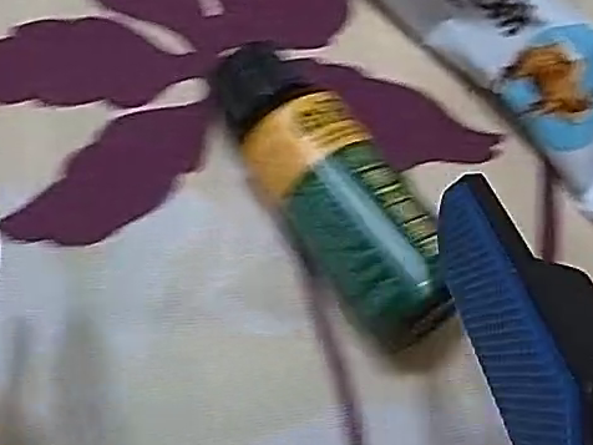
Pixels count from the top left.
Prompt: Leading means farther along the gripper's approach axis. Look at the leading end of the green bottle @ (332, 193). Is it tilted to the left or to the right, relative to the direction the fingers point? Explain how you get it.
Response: Ends: upper (235, 50); lower (428, 334)
Axis, lower to upper (right, down, forward): x=-0.51, y=-0.80, z=0.32
Fingers: x=-0.11, y=-0.52, z=0.84
Result: to the left

